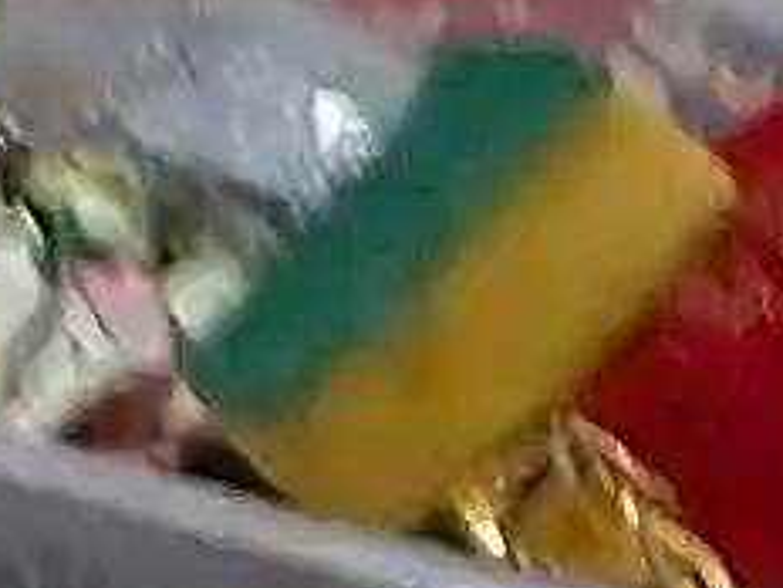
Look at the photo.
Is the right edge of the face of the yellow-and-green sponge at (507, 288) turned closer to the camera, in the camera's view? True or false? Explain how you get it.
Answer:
Normal (right, down, forward): x=0.25, y=0.12, z=-0.96
Result: False
